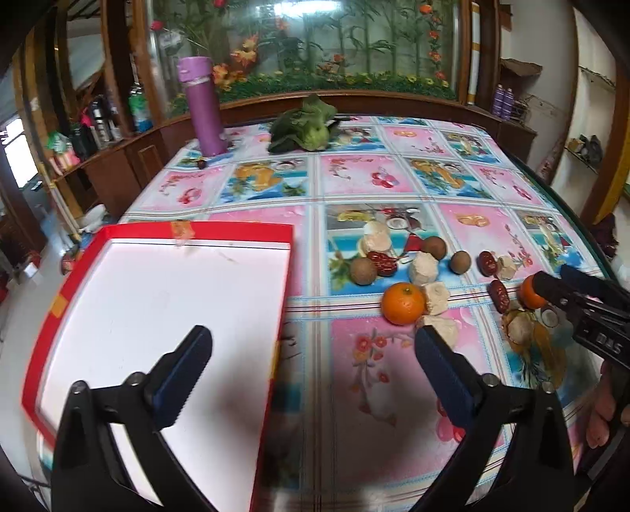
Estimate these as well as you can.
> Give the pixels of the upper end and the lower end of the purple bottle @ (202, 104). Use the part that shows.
(191, 54) and (216, 155)
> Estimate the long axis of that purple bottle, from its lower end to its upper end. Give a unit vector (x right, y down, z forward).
[-0.07, -0.68, -0.73]
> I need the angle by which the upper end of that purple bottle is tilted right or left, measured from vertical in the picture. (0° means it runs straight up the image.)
14 deg left
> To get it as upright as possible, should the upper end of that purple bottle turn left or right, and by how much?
turn it 2 deg right
